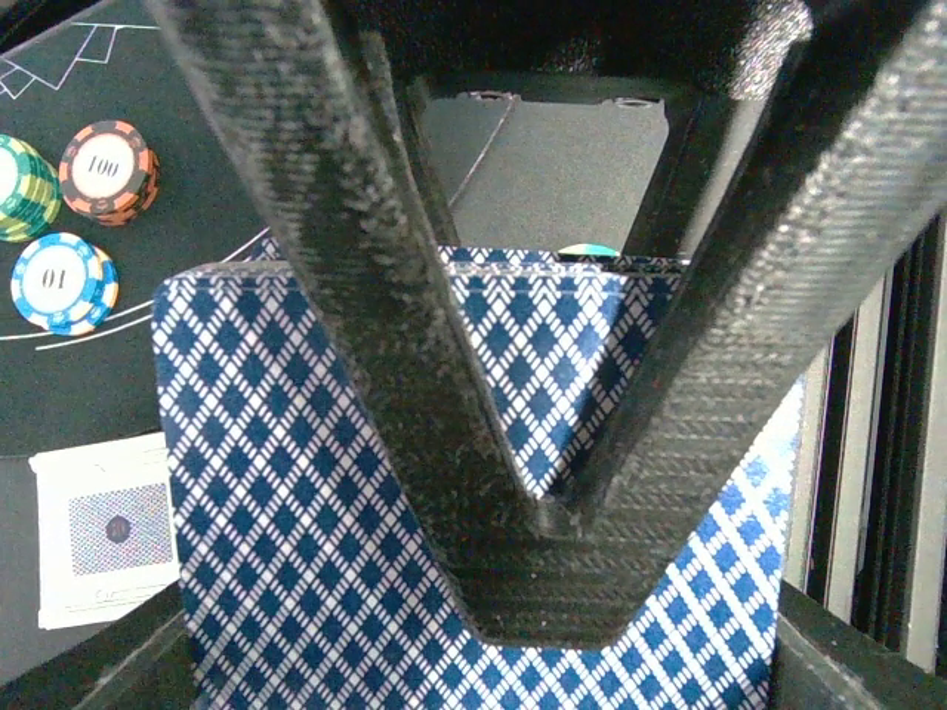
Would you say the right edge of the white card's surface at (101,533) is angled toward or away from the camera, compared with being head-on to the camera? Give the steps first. Normal (right, down, forward): (-0.14, -0.14, -0.98)
Result: toward
